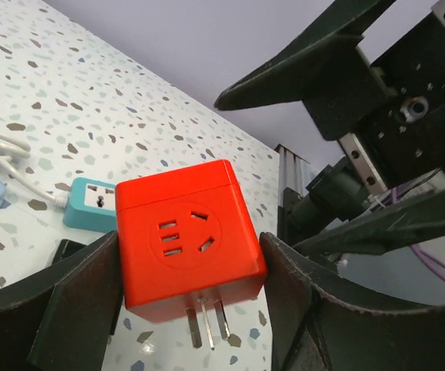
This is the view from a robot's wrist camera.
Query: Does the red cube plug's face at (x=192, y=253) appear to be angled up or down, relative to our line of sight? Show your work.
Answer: Normal (right, down, forward): (0.00, -0.53, -0.85)
Result: Up.
